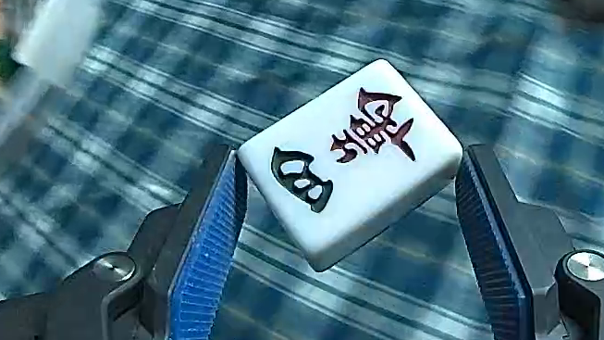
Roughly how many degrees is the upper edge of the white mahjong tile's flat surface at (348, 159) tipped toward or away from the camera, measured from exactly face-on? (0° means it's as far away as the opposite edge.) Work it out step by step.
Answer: Normal (right, down, forward): x=-0.14, y=-0.35, z=-0.93
Result: 21 degrees away
